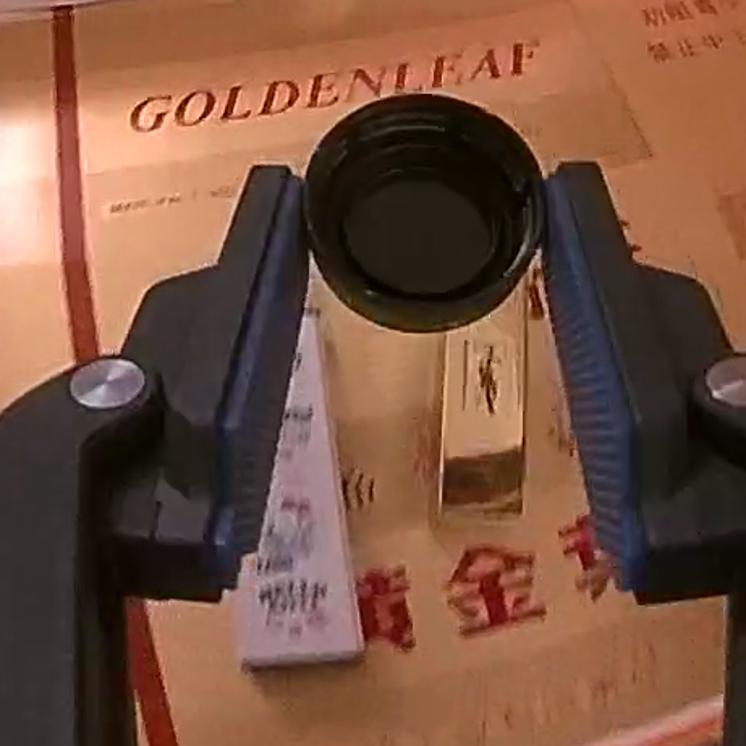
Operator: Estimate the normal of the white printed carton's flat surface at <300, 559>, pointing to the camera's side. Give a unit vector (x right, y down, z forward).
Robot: [0.08, -0.26, -0.96]
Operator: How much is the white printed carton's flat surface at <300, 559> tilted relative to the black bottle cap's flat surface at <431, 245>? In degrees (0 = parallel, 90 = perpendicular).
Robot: 24 degrees
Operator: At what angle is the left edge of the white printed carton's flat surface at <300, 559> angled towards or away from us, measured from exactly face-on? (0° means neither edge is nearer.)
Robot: 0 degrees
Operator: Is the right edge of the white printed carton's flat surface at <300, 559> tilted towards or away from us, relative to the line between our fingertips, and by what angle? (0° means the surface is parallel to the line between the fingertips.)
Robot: 6 degrees away
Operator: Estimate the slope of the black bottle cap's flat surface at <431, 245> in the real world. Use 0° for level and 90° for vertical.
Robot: 30 degrees
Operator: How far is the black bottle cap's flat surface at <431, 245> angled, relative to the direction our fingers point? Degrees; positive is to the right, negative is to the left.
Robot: 5
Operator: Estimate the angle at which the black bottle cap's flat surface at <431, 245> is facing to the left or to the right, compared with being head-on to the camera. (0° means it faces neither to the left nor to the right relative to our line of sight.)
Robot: 5 degrees right
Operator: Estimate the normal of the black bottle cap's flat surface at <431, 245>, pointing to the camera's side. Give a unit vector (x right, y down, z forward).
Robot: [0.03, 0.16, -0.99]
